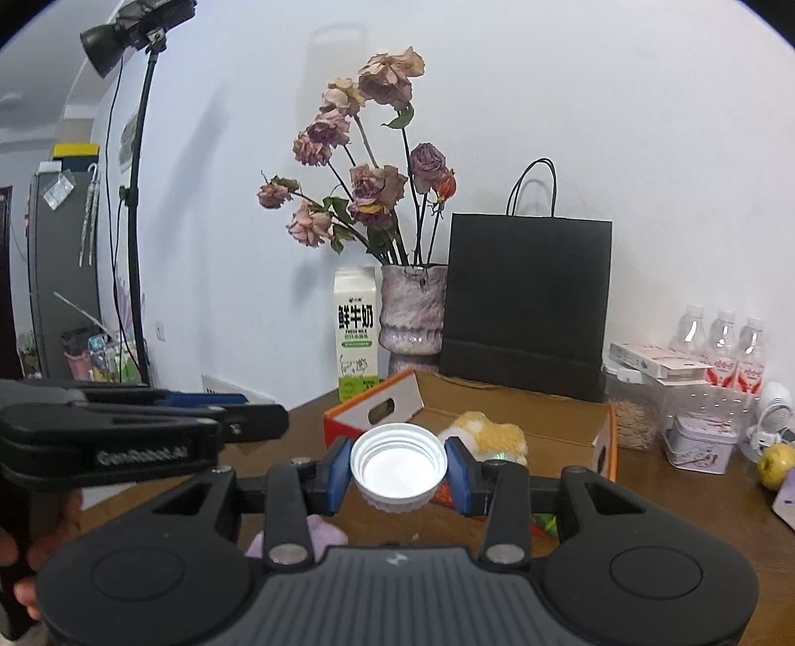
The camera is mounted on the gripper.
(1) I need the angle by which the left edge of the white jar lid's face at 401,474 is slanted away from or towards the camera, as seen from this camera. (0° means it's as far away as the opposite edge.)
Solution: towards by 1 degree
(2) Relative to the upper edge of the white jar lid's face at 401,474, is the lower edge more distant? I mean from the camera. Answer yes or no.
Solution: no
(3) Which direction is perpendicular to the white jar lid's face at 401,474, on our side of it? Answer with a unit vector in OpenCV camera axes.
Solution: x=0.01, y=-0.82, z=-0.58
